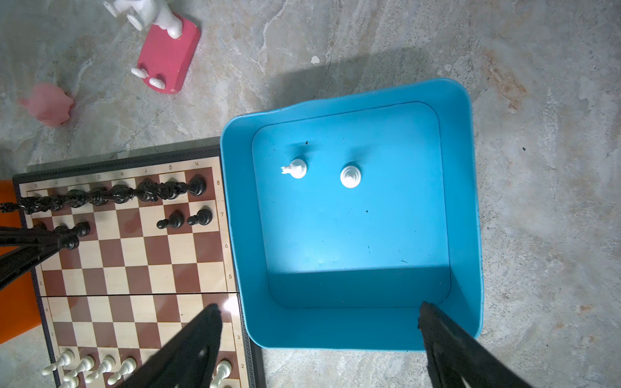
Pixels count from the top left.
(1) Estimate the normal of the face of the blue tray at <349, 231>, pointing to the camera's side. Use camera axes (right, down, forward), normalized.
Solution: [-0.20, 0.10, -0.98]
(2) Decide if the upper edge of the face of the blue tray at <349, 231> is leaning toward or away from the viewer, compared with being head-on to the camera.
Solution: toward
